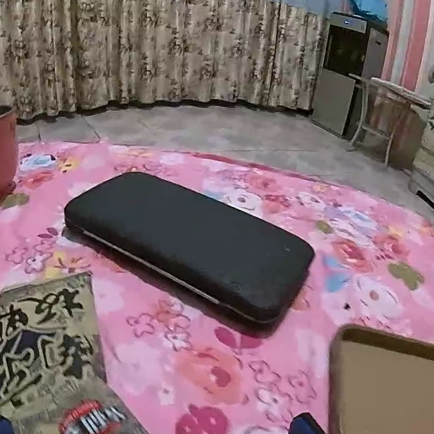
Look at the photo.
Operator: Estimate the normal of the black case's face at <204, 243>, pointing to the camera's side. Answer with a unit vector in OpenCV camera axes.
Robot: [0.14, -0.83, -0.54]
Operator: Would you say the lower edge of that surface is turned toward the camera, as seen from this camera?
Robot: Yes.
